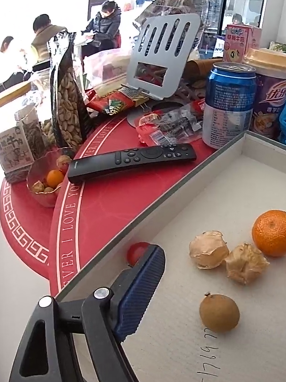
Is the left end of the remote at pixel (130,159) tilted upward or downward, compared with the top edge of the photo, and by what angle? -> down by 10°
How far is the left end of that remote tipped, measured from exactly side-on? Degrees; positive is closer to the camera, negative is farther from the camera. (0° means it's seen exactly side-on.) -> 0
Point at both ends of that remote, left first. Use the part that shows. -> (66,172) and (195,148)
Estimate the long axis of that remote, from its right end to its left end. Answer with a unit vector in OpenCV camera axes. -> (-0.98, 0.19, -0.04)
